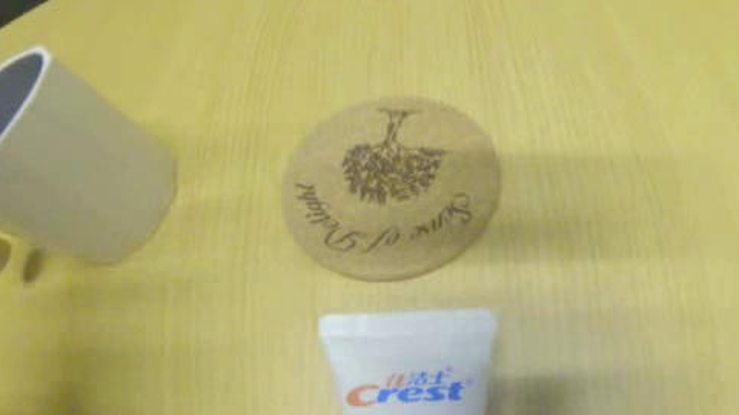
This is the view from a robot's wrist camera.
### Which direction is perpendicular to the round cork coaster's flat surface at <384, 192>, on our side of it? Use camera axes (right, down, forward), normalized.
(-0.21, -0.43, -0.88)

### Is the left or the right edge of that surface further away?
left

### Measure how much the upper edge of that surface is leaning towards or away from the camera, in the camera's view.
28 degrees away

